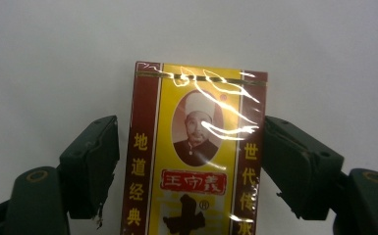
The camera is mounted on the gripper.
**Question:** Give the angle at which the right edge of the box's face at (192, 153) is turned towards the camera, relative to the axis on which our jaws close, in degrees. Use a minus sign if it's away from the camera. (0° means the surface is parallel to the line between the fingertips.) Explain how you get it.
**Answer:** Normal (right, down, forward): (0.09, -0.05, -0.99)
Line between the fingertips: (1.00, 0.01, 0.10)
Result: 0

